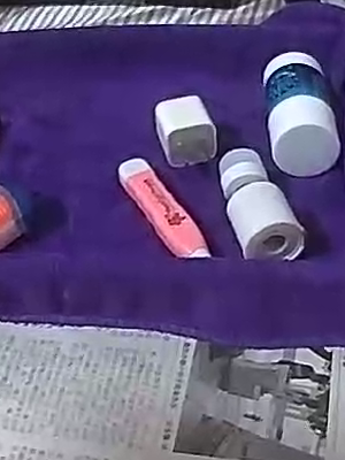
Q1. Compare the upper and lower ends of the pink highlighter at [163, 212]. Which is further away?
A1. The upper end

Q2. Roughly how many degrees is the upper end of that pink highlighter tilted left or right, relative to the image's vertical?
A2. 38 degrees left

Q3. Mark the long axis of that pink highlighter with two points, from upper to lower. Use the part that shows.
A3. [124, 162] and [203, 262]

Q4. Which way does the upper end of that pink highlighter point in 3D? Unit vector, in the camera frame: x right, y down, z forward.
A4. (-0.47, -0.60, 0.65)

